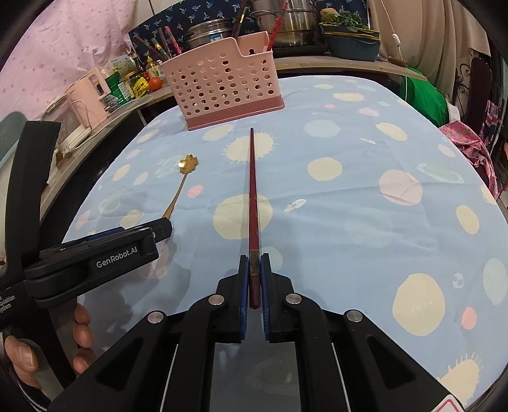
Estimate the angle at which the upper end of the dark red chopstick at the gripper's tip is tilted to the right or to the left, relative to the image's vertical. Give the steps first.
Ends: upper 251,128; lower 255,308
Result: to the left by 1°

